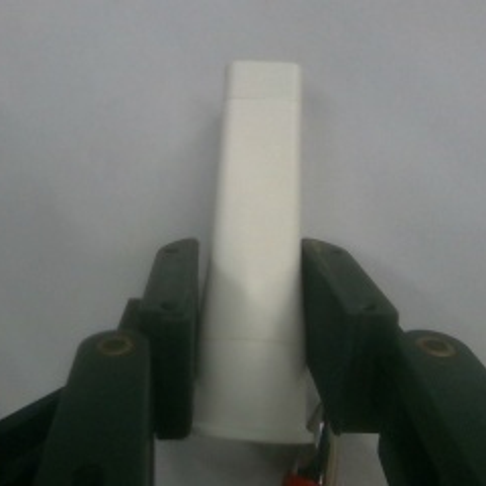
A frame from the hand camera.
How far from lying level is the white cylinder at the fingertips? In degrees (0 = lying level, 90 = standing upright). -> 2°
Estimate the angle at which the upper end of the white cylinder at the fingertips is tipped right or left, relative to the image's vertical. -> Right by 3°
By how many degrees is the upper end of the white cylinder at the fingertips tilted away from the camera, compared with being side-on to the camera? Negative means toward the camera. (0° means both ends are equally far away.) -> 17
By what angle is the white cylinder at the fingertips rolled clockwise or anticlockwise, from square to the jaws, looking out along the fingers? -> Clockwise by 5°
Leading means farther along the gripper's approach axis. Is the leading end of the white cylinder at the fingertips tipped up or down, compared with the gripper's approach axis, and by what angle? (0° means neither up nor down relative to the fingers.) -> Up by 57°
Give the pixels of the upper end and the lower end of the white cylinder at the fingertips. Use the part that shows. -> x=263, y=61 and x=247, y=441
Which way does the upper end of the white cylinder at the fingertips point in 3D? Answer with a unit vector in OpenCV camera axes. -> [0.05, -0.96, 0.26]
